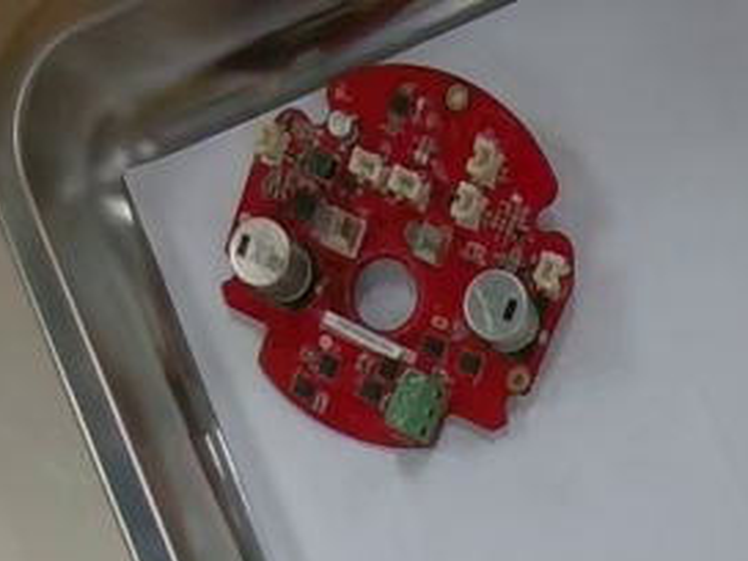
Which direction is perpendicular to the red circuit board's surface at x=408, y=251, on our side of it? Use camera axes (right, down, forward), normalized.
(-0.34, -0.26, -0.91)
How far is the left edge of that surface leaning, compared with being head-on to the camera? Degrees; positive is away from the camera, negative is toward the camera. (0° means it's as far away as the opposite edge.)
19
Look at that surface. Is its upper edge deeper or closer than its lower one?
deeper
